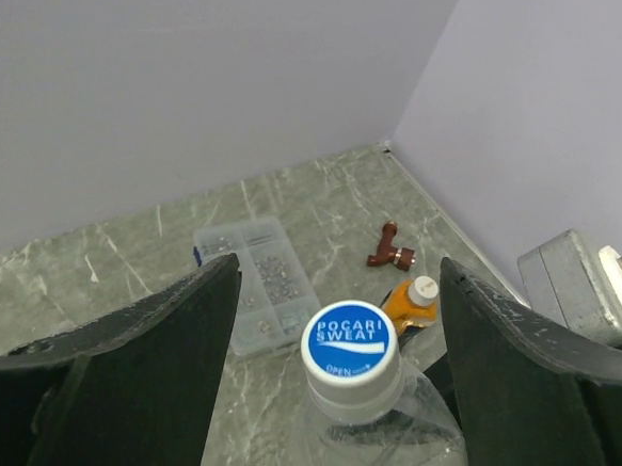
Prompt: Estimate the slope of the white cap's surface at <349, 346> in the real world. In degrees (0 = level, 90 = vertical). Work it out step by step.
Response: Normal (right, down, forward): [-0.19, -0.64, -0.74]
Up: [0.24, -0.60, -0.76]
Result: 25 deg

